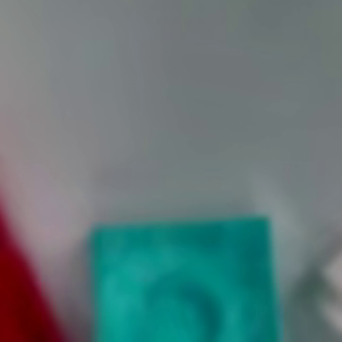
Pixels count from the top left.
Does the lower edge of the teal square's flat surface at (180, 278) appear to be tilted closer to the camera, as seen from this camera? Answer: no
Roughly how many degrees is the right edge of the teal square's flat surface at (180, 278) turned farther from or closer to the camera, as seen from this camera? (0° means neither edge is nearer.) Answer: closer by 3°
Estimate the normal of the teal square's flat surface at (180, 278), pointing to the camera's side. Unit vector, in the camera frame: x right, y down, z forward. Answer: [-0.05, 0.09, -0.99]
